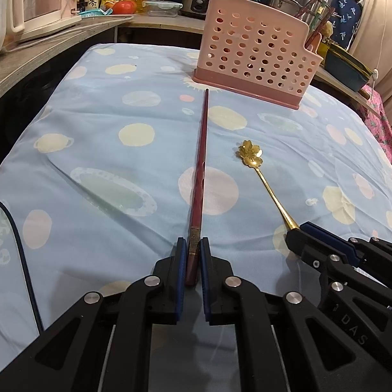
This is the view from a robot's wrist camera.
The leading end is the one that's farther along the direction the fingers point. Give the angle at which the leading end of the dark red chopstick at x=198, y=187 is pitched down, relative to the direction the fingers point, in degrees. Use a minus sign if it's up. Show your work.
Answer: Ends: upper x=206, y=88; lower x=189, y=286
Axis, lower to upper (right, down, forward): x=0.08, y=-0.83, z=0.56
Fingers: x=-0.03, y=-0.29, z=0.96
Result: -39
